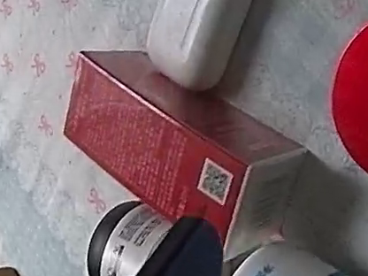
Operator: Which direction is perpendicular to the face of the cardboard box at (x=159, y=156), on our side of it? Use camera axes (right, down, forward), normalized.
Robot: x=-0.66, y=0.13, z=-0.74
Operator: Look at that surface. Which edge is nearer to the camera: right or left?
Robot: The right edge
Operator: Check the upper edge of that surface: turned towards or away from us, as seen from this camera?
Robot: Towards us
